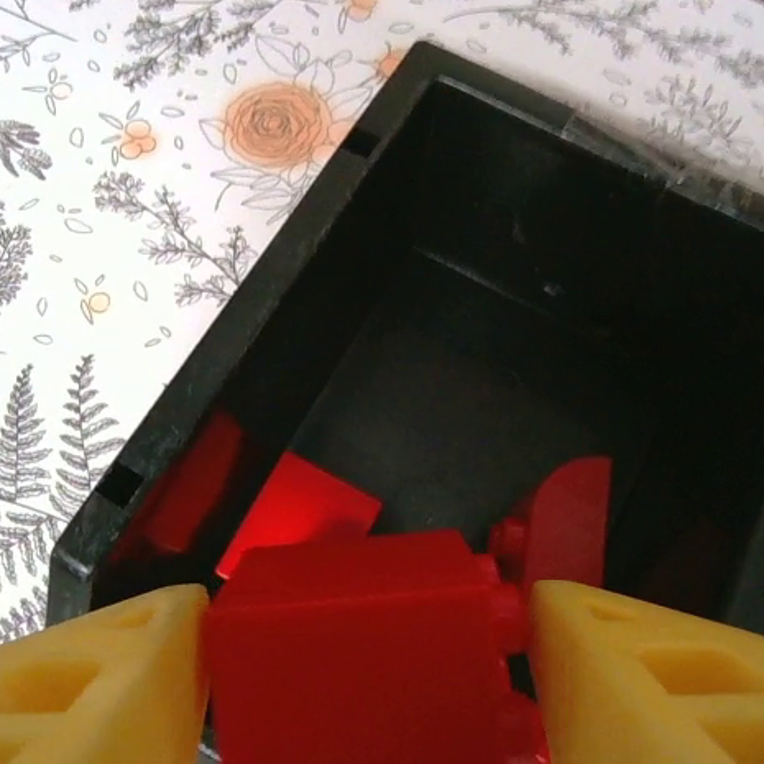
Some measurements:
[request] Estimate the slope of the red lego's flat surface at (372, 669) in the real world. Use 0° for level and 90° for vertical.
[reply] 18°.
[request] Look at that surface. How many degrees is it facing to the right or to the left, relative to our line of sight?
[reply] 3° to the right.
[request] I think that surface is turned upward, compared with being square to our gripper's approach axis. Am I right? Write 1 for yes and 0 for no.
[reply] 1
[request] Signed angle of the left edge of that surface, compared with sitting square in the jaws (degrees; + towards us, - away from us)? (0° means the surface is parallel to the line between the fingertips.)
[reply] 2
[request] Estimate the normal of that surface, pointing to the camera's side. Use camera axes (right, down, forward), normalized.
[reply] [0.07, -0.02, -1.00]
